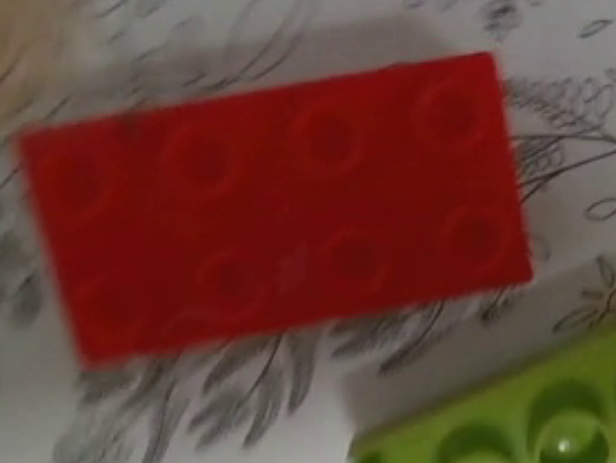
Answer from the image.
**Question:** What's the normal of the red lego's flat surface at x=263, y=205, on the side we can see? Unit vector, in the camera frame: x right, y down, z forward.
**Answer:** [-0.10, 0.09, -0.99]

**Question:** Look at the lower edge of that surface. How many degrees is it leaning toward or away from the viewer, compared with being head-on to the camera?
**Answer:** away by 4°

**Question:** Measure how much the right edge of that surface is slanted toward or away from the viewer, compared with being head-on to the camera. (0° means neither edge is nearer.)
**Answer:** toward by 8°

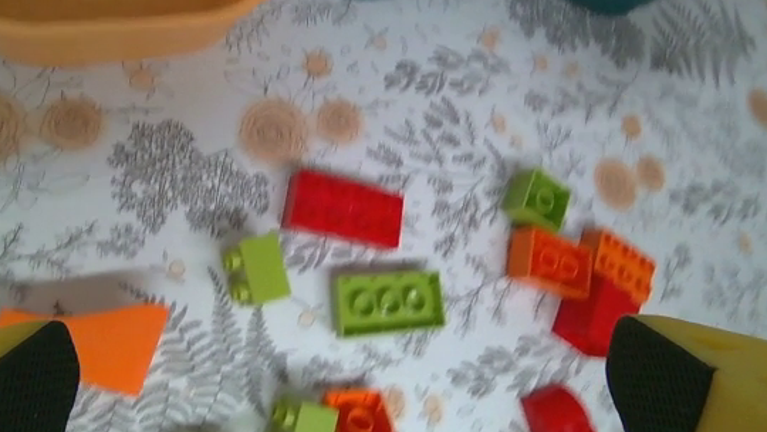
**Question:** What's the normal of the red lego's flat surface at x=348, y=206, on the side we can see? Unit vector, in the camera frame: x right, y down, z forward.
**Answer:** [0.43, -0.10, -0.90]

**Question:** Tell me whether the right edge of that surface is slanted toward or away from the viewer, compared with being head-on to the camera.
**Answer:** away

